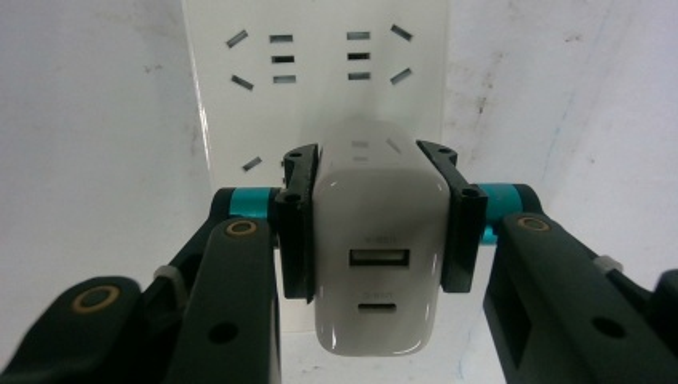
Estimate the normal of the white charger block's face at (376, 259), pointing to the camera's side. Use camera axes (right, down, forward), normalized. (0.01, 0.34, -0.94)
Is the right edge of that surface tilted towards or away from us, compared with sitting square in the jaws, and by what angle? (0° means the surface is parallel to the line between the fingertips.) 0°
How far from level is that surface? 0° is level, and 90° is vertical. 2°
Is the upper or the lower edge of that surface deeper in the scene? the lower edge
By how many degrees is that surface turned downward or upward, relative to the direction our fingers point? downward by 2°
